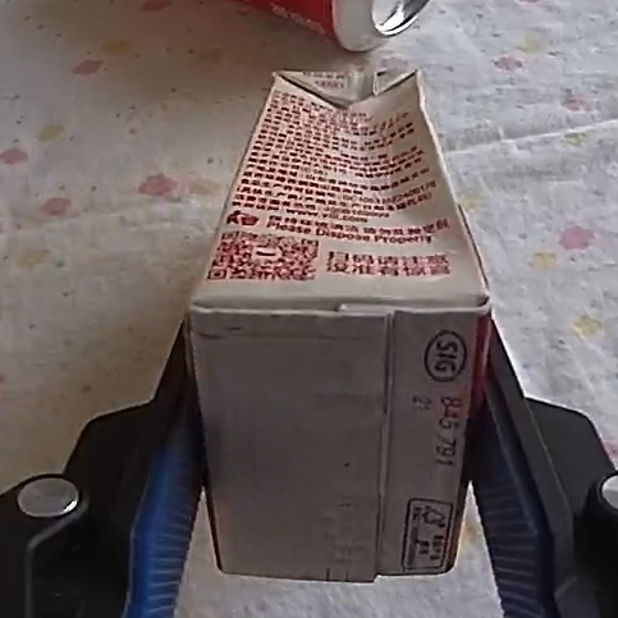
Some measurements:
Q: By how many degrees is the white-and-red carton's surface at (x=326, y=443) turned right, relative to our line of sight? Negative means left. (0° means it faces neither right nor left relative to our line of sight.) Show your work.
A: Normal (right, down, forward): x=-0.07, y=0.60, z=-0.80
Result: -4
